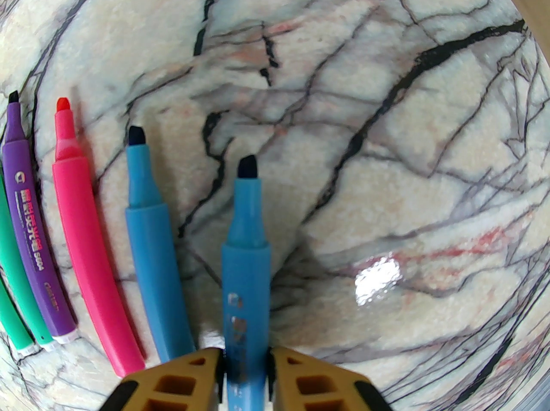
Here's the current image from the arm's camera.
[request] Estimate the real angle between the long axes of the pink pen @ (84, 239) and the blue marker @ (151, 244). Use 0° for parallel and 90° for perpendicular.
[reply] 3 degrees
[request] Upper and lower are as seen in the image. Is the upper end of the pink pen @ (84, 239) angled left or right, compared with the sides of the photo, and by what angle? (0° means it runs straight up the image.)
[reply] left by 14 degrees
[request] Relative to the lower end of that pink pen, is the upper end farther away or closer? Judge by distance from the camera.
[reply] closer
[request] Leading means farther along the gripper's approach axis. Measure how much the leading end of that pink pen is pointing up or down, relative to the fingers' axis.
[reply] up by 68 degrees
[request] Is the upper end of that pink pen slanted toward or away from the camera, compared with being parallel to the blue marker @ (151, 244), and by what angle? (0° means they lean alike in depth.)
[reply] away from the camera by 1 degree
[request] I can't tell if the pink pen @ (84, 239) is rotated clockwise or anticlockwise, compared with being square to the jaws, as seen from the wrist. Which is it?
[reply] anticlockwise
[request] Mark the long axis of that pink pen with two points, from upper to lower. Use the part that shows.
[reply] (63, 97) and (134, 373)
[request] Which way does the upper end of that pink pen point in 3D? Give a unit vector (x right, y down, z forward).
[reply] [-0.17, -0.97, -0.15]
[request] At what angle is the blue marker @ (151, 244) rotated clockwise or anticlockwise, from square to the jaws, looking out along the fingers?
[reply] anticlockwise by 7 degrees
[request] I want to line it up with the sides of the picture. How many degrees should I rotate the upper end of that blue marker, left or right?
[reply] turn it right by 11 degrees
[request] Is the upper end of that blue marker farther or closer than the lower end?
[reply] closer
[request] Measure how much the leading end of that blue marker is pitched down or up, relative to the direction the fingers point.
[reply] up by 68 degrees
